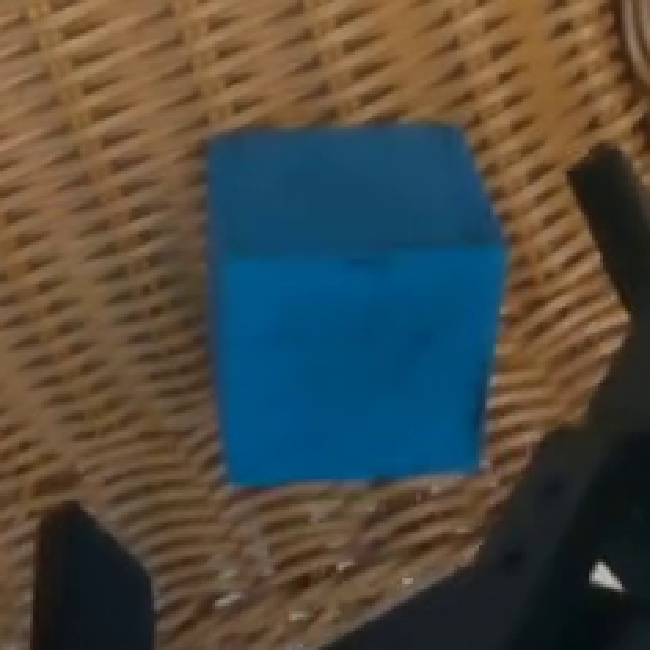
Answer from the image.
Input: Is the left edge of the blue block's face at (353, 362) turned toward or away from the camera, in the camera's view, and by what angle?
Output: toward by 6°
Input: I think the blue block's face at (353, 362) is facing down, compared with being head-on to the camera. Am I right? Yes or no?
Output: yes
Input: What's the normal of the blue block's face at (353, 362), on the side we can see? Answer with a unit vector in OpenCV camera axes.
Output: (0.08, 0.52, -0.85)
